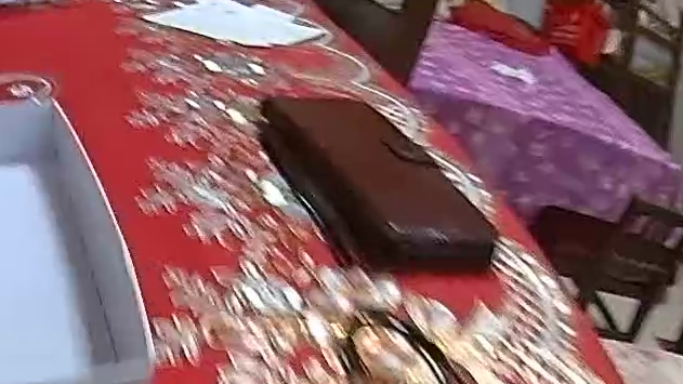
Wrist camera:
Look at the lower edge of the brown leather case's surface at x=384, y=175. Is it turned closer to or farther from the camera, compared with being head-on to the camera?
closer to the camera

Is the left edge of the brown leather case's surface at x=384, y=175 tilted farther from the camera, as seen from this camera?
no

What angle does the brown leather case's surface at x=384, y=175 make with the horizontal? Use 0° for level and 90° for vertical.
1°

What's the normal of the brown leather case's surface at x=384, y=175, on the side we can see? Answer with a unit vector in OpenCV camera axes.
[0.22, -0.87, -0.45]

